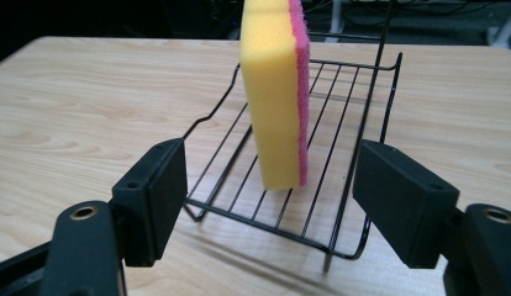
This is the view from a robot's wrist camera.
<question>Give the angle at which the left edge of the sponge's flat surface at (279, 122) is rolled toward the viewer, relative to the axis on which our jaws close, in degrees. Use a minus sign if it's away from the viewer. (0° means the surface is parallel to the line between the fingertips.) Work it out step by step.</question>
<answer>Normal (right, down, forward): (-0.03, 0.75, -0.66)
Line between the fingertips: (1.00, 0.01, 0.03)
Result: -3</answer>
